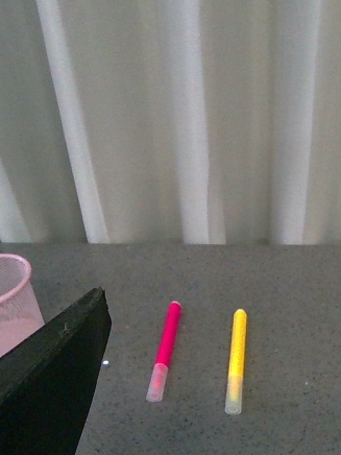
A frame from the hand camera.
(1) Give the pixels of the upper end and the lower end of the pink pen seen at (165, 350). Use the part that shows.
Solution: (176, 301) and (153, 402)
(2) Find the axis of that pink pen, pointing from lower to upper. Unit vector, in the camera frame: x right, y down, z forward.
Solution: [0.18, -0.56, 0.81]
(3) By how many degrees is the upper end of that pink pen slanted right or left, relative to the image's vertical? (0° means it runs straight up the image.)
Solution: Right by 13°.
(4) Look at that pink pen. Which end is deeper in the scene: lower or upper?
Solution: The upper end.
